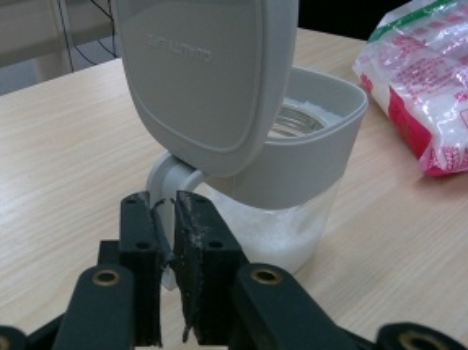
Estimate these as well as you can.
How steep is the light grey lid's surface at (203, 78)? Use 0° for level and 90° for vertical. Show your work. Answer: Normal (right, down, forward): (-0.67, 0.42, -0.61)
Up: (0.08, -0.80, -0.59)
Result: 88°
